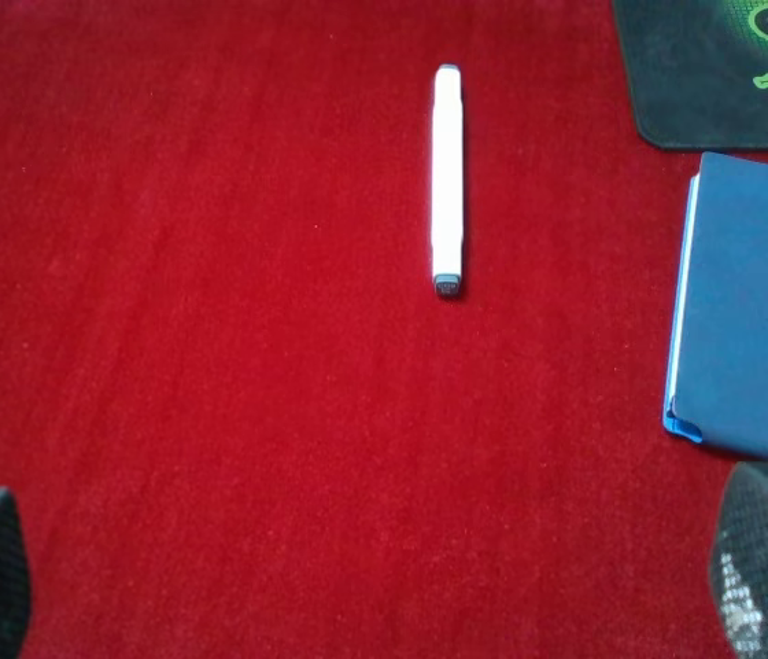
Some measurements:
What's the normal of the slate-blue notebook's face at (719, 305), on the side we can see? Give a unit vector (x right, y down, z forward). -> x=0.00, y=-0.45, z=-0.89
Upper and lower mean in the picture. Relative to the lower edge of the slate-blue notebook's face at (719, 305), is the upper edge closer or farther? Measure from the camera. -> Farther
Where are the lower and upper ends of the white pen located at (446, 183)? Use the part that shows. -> (446, 295) and (447, 65)
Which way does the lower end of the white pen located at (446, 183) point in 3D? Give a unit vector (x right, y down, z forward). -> x=-0.03, y=0.90, z=-0.44
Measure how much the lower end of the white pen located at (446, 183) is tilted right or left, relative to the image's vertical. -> 0 deg
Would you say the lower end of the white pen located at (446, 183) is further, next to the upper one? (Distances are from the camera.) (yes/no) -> No
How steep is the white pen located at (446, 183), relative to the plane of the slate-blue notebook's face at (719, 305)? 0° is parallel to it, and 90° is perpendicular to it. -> 1 deg
